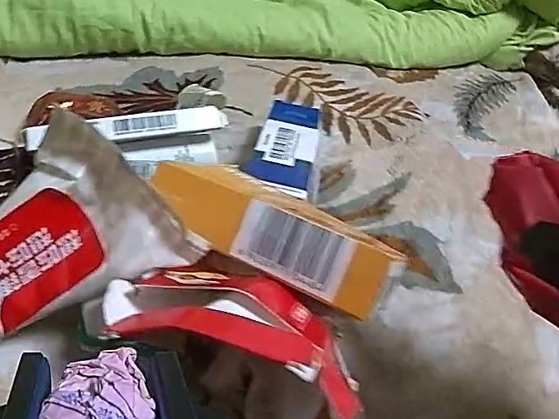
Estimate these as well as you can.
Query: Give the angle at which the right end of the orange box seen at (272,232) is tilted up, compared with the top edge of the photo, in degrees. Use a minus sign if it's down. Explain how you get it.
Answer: Ends: right (388,298); left (153,170)
Result: -29
